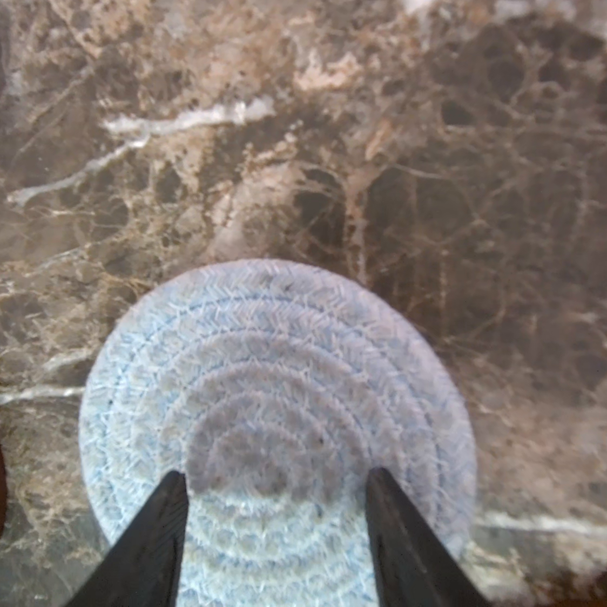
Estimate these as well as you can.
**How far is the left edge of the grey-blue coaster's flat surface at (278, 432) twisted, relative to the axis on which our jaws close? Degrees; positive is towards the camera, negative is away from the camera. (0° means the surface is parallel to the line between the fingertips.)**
-7

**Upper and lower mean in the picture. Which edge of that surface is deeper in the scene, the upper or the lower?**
lower

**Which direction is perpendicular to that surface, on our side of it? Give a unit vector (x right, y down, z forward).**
[-0.05, 0.17, -0.98]

